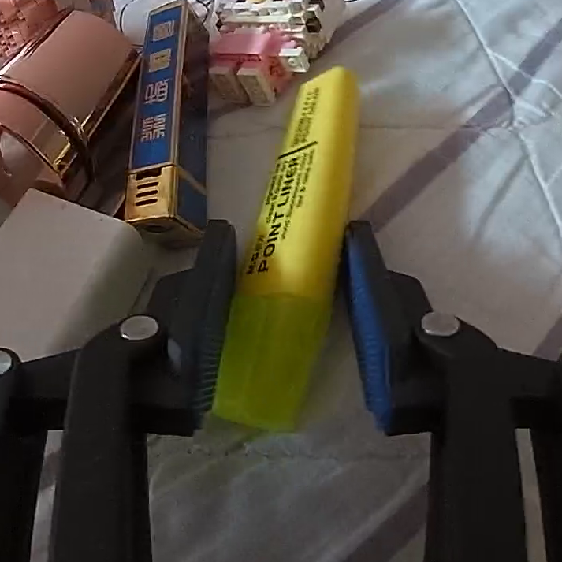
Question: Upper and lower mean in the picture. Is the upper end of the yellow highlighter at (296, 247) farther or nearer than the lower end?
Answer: Farther.

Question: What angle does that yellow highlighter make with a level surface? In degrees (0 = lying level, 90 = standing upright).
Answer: 2°.

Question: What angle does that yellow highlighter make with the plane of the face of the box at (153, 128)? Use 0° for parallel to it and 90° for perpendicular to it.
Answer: 11°.

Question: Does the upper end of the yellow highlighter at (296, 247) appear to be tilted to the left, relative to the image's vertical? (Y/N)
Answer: N

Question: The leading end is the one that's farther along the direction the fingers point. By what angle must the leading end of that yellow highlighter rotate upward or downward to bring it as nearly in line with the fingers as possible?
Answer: Turn it down by 33°.

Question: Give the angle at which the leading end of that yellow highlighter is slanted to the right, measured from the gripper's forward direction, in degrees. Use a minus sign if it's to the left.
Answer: 14

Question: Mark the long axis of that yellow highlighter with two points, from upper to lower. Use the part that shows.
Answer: (334, 65) and (255, 427)

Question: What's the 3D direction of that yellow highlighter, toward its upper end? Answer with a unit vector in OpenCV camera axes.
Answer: [0.20, -0.90, 0.38]

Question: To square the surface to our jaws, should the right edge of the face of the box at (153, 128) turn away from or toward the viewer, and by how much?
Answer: Turn it away from the viewer by 14°.

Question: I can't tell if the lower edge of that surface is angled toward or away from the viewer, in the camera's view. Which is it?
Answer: Toward.

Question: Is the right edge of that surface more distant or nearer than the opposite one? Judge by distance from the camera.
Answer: Nearer.

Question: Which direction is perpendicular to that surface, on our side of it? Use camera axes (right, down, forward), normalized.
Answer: [-0.24, -0.24, -0.94]

